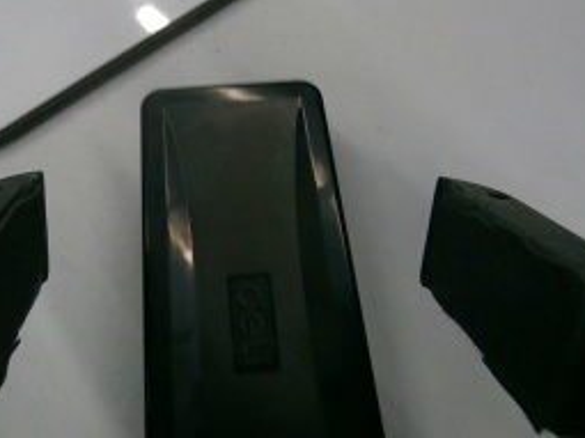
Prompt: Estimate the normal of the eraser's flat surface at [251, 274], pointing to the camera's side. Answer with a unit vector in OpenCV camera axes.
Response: [0.16, -0.30, -0.94]

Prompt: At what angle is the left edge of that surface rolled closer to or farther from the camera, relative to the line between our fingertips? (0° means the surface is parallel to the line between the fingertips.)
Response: Farther from the camera by 3°

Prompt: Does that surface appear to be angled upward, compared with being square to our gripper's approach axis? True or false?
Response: True

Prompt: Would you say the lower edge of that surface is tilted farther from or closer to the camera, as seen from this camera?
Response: Closer to the camera

